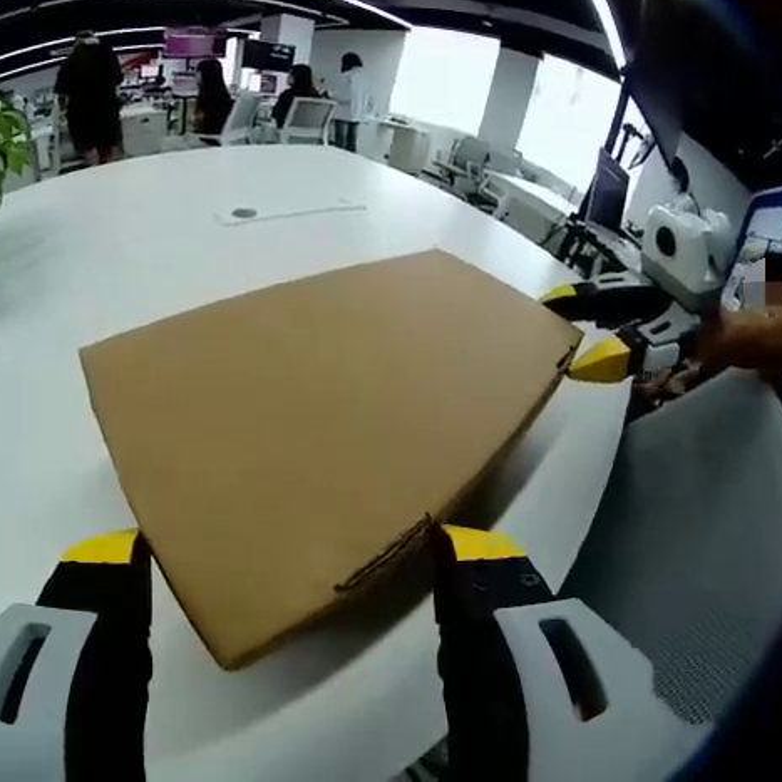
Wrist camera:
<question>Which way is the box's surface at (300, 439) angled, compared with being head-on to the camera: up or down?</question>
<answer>up</answer>
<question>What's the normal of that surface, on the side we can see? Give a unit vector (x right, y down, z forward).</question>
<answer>x=0.27, y=-0.67, z=-0.69</answer>
